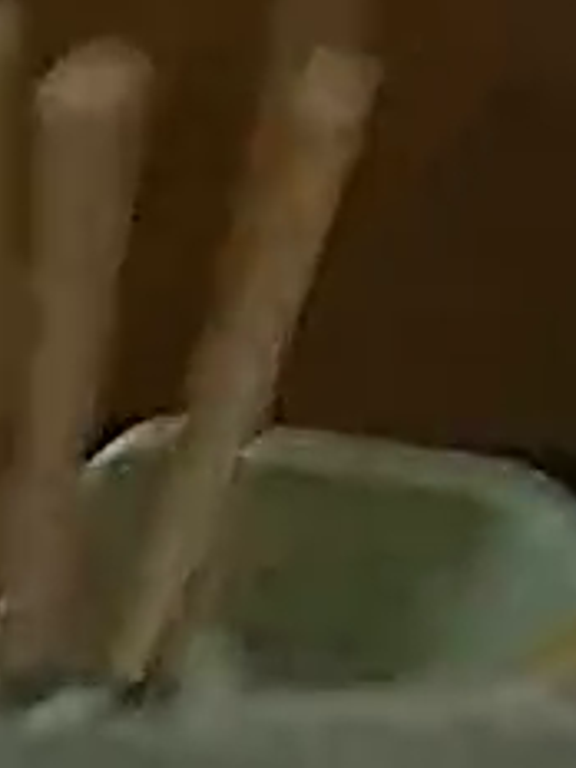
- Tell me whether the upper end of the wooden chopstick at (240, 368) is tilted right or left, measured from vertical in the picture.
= right
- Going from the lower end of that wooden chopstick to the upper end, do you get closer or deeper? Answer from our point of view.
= closer
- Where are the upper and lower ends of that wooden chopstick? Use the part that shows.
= (337, 46) and (130, 685)
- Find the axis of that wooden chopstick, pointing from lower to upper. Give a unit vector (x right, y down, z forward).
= x=0.22, y=-0.62, z=-0.75
